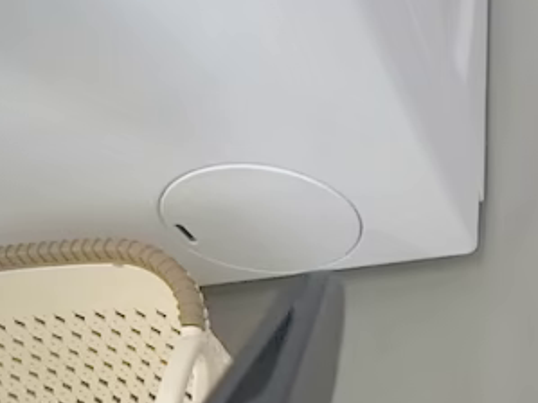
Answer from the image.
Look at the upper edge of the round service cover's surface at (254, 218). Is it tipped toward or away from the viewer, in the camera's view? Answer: Toward the viewer
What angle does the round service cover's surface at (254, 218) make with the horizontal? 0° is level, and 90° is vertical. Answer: 89 deg
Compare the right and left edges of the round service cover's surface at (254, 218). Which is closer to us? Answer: The right edge
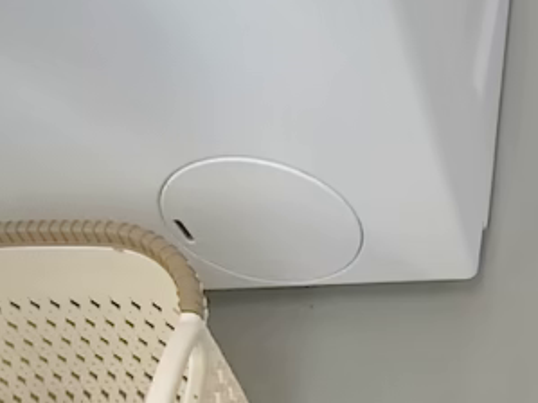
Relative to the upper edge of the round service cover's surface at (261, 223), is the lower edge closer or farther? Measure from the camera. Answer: Farther
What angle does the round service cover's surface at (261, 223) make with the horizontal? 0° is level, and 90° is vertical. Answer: 89 deg
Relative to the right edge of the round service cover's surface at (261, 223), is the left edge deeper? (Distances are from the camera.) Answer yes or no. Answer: Yes
